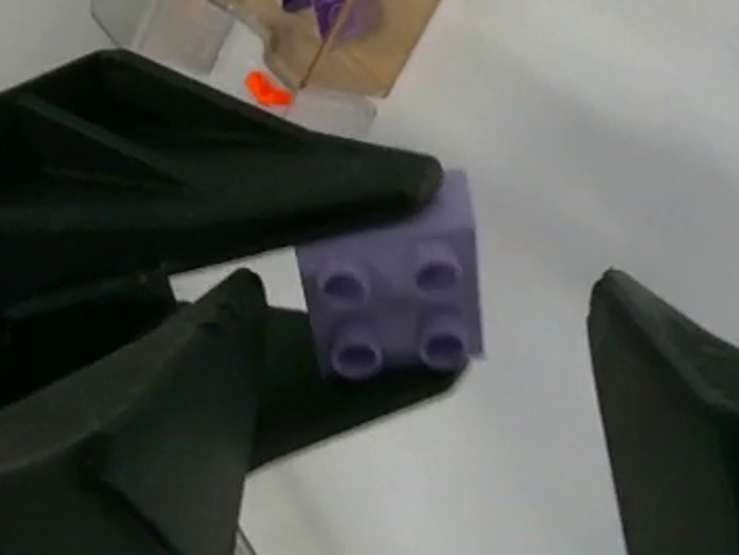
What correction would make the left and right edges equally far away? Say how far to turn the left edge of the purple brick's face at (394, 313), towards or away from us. Turn it away from us by 4°.
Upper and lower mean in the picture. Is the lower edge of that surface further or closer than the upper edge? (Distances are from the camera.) Further.
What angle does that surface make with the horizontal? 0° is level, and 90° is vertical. 50°.
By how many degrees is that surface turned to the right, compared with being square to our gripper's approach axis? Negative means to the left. 7
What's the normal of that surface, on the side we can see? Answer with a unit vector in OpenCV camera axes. [0.03, 0.43, -0.90]
